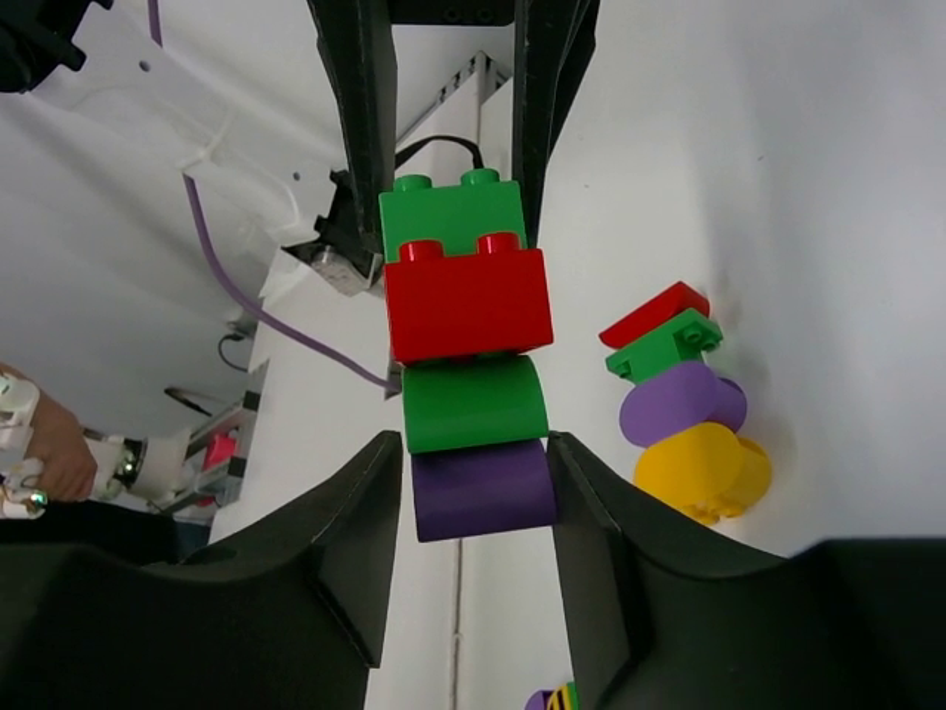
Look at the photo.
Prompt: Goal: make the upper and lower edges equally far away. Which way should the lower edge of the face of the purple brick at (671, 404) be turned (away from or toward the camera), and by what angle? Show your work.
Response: Normal (right, down, forward): (-0.76, -0.31, -0.57)
Result: Turn it 17° away from the camera.

